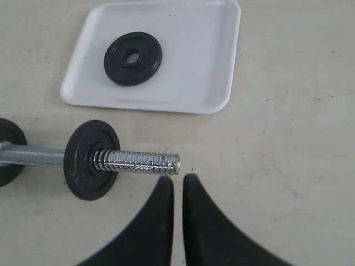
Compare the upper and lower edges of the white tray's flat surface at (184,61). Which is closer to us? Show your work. Normal (right, down, forward): x=-0.24, y=-0.34, z=-0.91
Result: Lower
